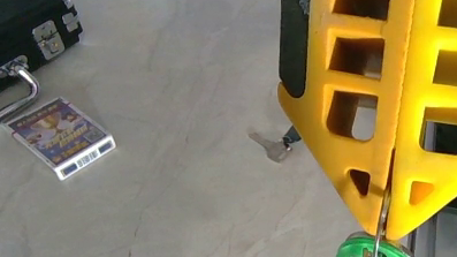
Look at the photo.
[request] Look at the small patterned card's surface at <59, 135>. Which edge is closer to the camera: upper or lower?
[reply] lower
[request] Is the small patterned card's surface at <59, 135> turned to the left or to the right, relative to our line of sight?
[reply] left
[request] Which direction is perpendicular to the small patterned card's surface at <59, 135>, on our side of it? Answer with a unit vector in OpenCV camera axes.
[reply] (-0.09, -0.68, -0.73)
